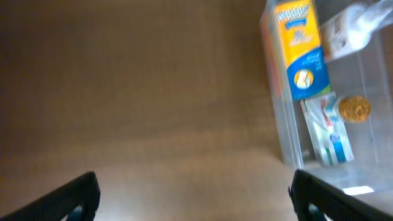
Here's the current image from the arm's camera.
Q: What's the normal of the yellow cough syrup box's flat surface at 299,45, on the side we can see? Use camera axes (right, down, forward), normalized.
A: x=-0.10, y=0.00, z=-1.00
